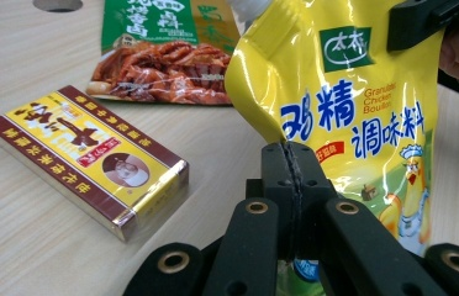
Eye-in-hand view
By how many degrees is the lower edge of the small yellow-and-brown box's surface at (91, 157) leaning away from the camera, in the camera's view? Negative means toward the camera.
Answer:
-39
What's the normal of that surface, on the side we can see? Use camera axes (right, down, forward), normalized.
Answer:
x=0.12, y=-0.64, z=-0.76
